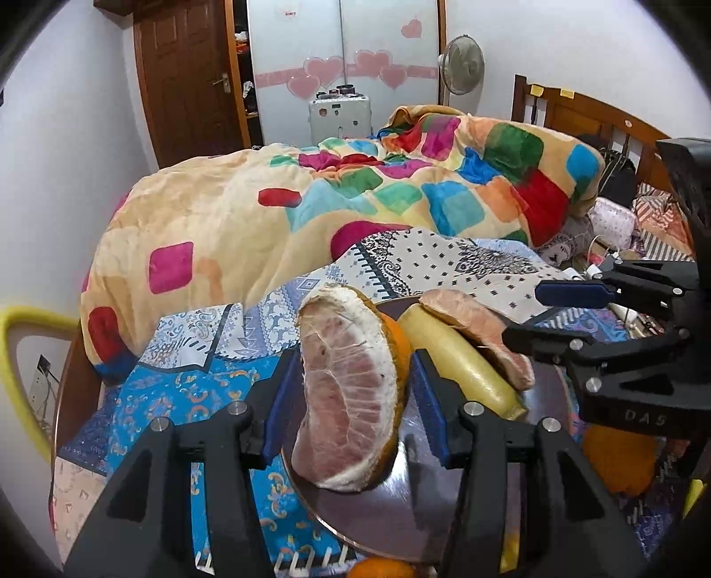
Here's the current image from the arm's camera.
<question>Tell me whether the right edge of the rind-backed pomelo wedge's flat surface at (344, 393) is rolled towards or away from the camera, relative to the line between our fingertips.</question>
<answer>towards the camera</answer>
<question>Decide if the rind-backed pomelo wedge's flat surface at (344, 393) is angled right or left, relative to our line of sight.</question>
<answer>left</answer>
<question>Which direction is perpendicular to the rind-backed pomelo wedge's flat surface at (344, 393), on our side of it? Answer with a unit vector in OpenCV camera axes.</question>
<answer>(-0.33, -0.10, -0.94)</answer>
